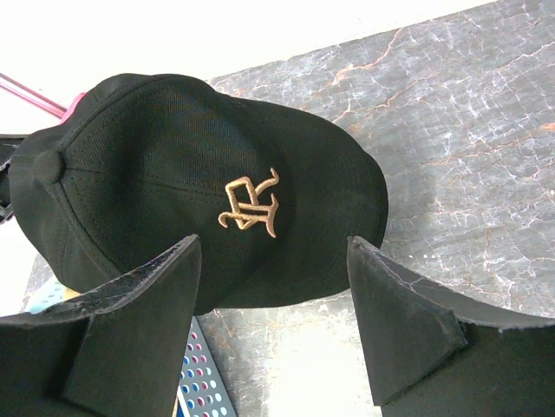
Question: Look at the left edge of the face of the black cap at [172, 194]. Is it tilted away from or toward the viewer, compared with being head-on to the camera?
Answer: toward the viewer

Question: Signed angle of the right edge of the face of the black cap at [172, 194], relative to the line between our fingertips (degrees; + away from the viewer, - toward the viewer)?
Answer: 32

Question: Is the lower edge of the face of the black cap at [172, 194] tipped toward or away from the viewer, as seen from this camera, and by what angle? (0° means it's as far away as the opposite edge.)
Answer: toward the viewer by 2 degrees

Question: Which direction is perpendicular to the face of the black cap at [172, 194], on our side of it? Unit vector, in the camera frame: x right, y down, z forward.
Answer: x=0.54, y=0.00, z=-0.84

